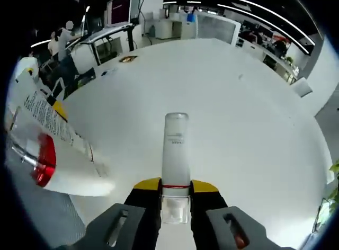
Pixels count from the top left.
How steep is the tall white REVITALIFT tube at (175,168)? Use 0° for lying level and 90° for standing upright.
5°
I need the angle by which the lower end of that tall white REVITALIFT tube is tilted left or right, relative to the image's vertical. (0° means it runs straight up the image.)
0°
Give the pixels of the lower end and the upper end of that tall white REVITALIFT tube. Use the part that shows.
(175,223) and (175,112)
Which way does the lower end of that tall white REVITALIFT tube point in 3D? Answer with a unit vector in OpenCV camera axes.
x=-0.02, y=0.88, z=-0.47
